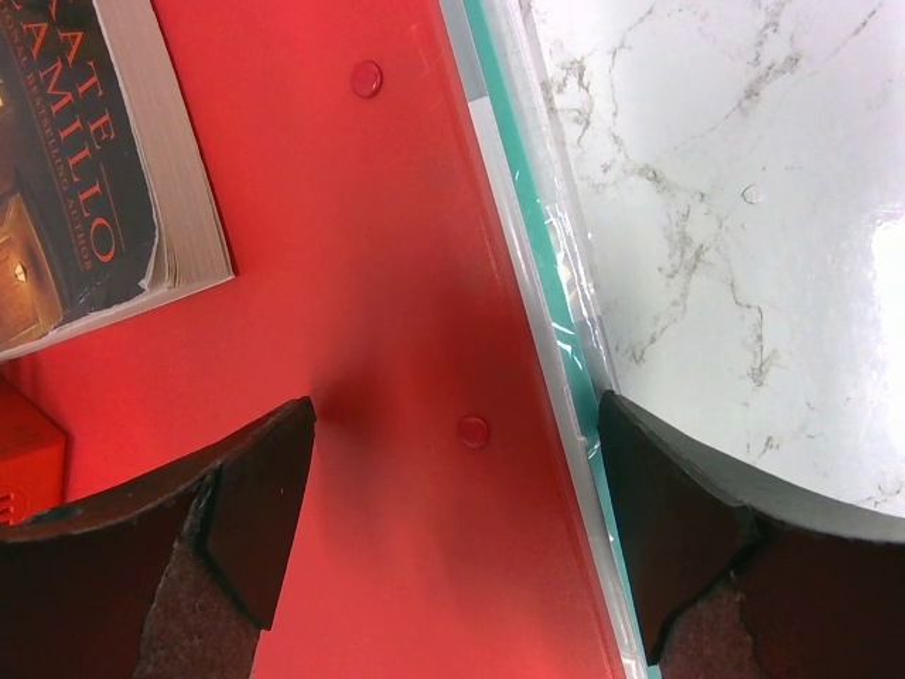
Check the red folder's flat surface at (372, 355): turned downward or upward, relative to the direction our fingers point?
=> Up
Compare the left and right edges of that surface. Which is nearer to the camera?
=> Right
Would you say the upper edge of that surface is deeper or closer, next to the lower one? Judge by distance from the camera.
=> Closer
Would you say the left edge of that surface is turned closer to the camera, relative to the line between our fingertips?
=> No
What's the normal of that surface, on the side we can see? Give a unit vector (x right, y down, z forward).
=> x=-0.34, y=0.18, z=-0.92
